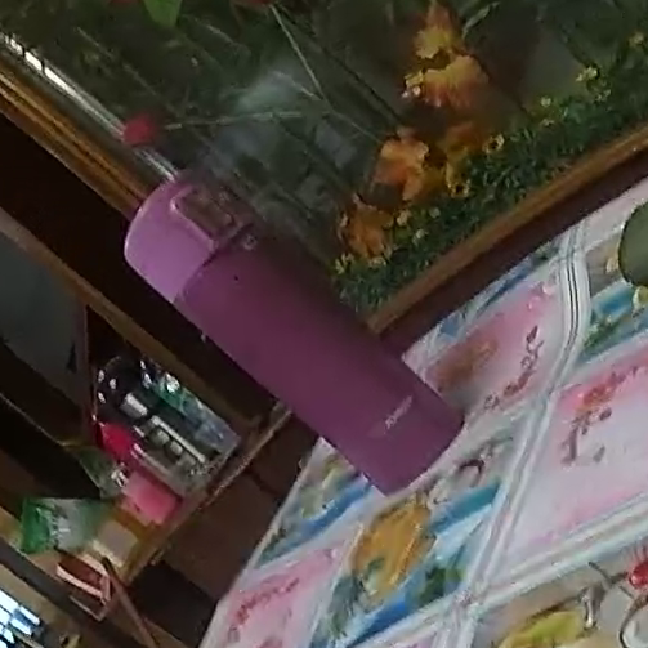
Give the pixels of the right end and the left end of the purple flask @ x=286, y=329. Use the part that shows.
x=431, y=464 and x=143, y=202
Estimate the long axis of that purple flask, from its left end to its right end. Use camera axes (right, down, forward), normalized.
x=0.71, y=0.70, z=0.09
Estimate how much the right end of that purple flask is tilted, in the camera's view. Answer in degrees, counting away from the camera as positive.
4
